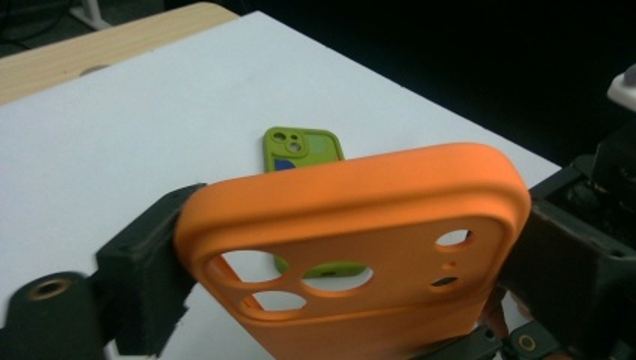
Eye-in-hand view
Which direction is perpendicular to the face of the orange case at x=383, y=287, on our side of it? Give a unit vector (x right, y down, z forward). (0.03, 0.70, -0.71)
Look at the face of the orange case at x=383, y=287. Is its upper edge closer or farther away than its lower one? closer
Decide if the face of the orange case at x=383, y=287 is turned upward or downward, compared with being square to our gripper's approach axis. down
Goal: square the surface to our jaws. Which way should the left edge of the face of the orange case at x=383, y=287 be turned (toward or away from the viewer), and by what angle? turn it 2 degrees away from the viewer
